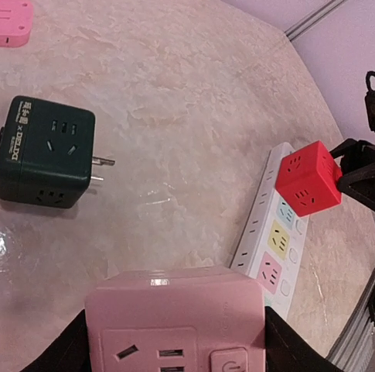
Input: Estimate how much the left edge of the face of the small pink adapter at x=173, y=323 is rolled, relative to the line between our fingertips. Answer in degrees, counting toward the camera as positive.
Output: 2
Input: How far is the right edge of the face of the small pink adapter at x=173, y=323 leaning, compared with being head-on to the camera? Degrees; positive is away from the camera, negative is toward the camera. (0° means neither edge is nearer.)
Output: 1
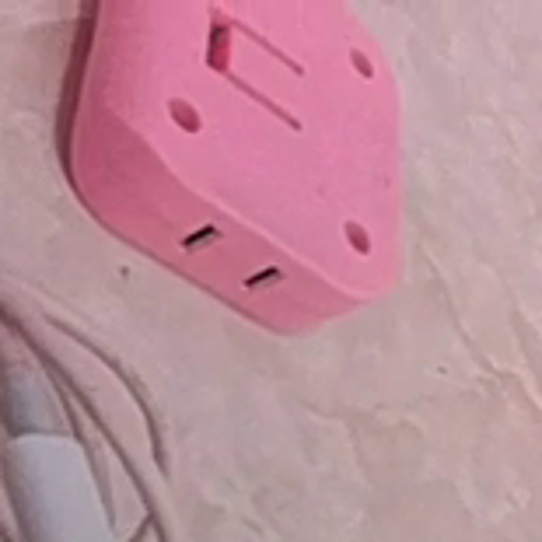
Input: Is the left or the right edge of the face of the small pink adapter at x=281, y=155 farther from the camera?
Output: right
